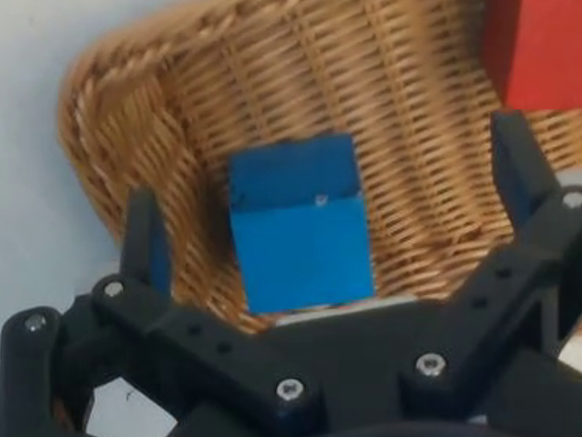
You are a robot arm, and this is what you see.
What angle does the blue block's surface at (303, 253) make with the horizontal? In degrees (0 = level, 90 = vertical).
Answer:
1°
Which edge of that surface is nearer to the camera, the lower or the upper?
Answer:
upper
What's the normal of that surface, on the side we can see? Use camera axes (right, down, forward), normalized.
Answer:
(0.02, 0.55, -0.84)
